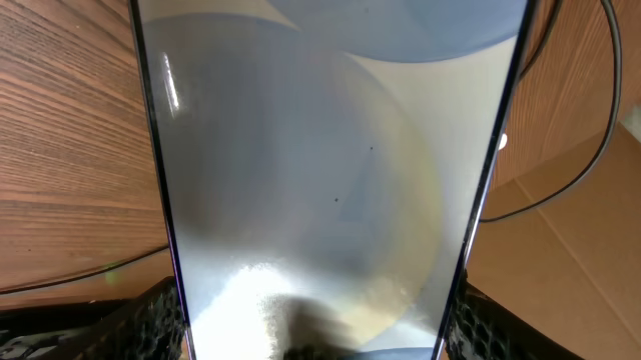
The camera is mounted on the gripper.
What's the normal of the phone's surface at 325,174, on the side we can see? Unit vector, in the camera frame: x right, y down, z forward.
(0.02, 0.41, -0.91)
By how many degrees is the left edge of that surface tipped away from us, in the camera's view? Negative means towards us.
-2
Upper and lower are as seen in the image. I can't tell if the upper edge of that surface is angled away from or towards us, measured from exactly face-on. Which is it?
towards
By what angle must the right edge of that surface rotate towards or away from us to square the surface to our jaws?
turn it 1° towards us
